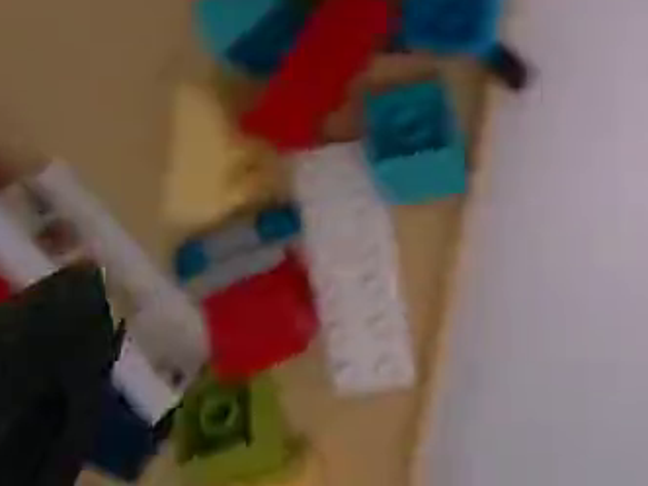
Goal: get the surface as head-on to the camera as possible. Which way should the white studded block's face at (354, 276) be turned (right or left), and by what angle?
Turn it 7 deg right
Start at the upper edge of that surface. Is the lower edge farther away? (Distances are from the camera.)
Yes
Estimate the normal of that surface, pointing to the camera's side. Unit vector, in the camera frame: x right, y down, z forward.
(-0.15, 0.34, -0.93)
